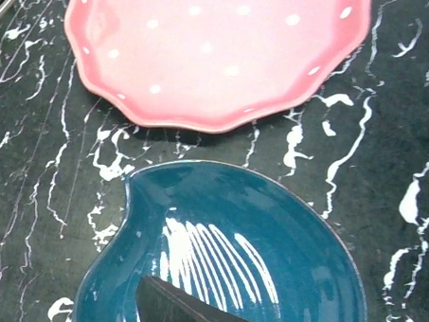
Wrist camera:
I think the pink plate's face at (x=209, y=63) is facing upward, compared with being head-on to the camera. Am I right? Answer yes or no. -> Yes.
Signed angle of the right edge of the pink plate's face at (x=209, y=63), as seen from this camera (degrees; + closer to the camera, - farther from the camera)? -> -3
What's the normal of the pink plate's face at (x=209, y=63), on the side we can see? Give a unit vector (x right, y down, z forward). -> [0.09, -0.33, -0.94]
